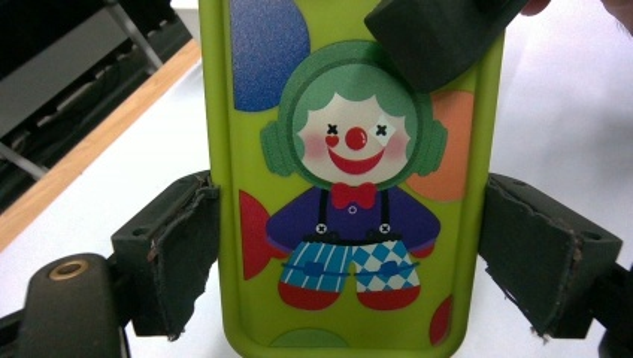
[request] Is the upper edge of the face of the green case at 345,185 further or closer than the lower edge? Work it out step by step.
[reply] Normal (right, down, forward): (0.00, 0.19, -0.98)
Result: Closer
